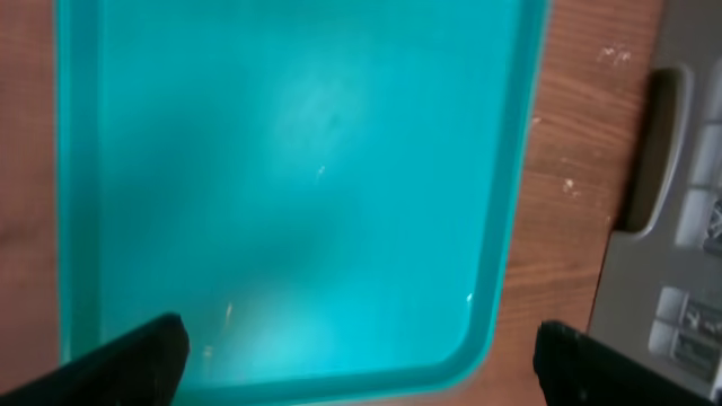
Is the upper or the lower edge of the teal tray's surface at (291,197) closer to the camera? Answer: Upper.
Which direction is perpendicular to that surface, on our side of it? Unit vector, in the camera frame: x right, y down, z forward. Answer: (0.31, 0.18, -0.93)
